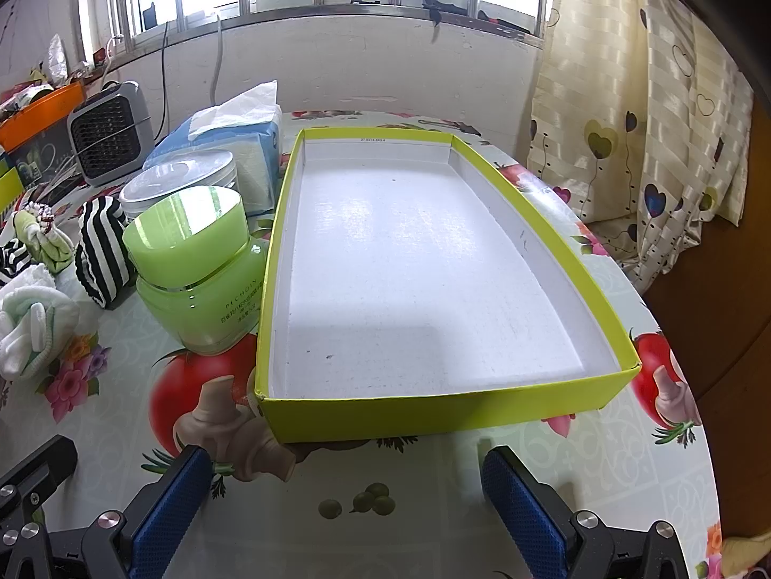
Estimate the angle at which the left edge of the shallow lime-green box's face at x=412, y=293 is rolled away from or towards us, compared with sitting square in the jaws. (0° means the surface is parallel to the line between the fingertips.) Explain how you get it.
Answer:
Normal (right, down, forward): [0.09, -0.73, -0.67]
Line between the fingertips: [0.99, 0.02, 0.13]
Result: Away by 1°
